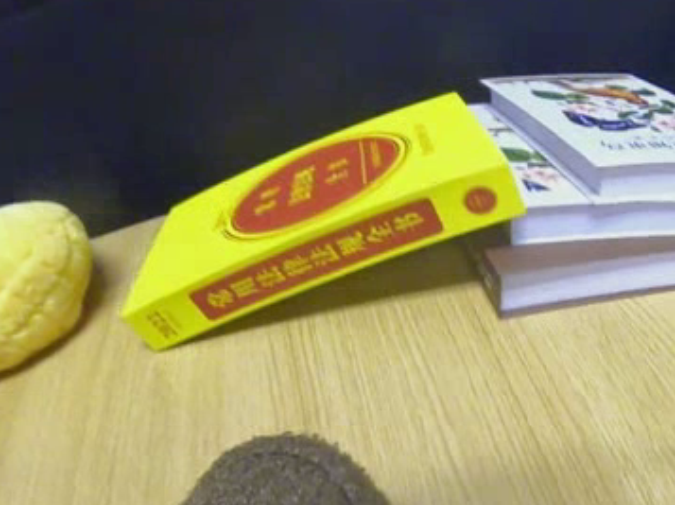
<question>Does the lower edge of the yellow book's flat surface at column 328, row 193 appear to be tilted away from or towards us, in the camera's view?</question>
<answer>towards</answer>
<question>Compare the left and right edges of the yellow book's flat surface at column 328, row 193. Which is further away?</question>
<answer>left</answer>
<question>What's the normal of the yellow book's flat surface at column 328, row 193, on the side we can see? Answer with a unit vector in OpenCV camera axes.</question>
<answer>(-0.45, -0.76, -0.48)</answer>
